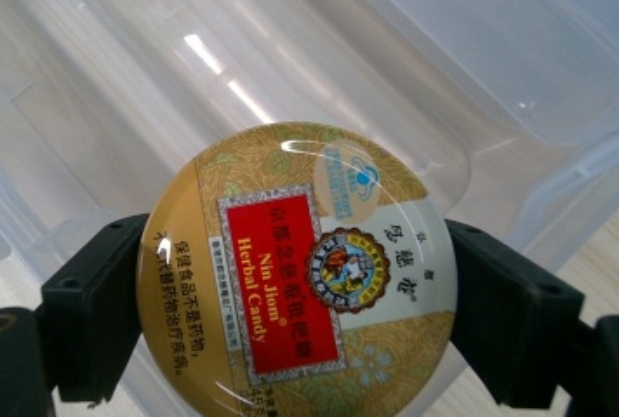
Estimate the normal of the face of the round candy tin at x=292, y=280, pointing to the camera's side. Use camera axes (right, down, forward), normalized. (0.15, -0.08, -0.99)
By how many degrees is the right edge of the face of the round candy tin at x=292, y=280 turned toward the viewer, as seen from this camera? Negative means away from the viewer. -6
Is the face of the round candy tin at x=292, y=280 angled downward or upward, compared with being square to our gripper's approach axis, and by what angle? 23° up.
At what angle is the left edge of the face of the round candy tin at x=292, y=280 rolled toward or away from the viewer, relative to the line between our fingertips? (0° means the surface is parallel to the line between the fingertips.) 1° away.
